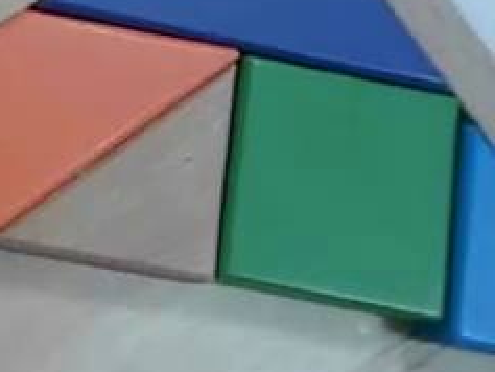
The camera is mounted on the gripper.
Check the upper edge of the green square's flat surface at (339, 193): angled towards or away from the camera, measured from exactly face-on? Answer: Away.
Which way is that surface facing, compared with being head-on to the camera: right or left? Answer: Right.
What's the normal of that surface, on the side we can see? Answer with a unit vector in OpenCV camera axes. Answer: [0.45, -0.14, -0.88]
